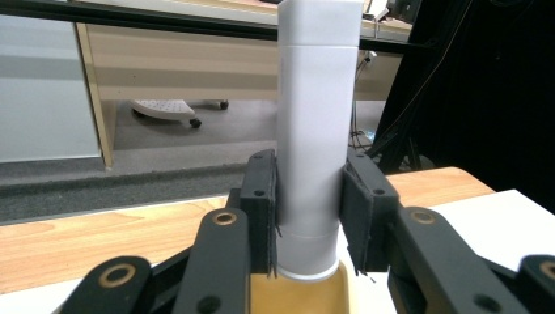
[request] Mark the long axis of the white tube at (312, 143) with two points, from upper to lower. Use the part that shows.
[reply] (320, 0) and (304, 280)
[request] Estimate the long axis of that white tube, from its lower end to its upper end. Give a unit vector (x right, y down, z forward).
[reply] [0.02, -0.95, -0.30]
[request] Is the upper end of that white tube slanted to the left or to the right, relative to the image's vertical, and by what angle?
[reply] to the right by 3°
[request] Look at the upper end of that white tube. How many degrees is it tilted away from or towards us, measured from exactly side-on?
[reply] towards us by 18°
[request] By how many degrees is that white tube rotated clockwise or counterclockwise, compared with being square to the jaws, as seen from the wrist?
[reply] clockwise by 1°
